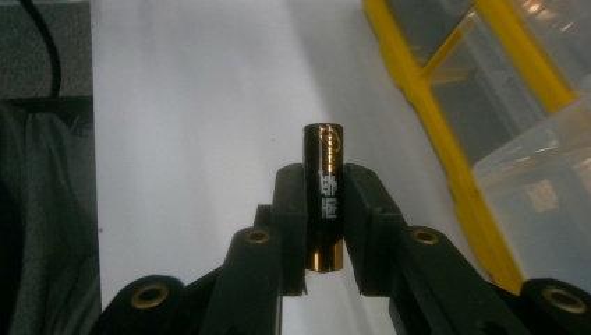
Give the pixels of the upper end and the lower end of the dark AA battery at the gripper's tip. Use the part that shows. x=324, y=123 and x=325, y=271
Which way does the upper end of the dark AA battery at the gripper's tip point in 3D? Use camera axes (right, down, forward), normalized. (0.01, -0.99, 0.14)
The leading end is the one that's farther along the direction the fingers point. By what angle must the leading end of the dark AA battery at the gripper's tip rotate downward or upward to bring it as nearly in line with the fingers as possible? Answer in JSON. {"turn": "down", "degrees": 64}
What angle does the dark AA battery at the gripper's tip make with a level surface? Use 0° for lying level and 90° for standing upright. 16 degrees
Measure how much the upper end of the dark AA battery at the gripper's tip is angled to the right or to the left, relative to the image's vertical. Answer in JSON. {"direction": "none", "degrees": 0}
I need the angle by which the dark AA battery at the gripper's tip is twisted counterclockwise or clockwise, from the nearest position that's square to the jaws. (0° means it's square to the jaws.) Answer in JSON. {"direction": "none", "degrees": 0}
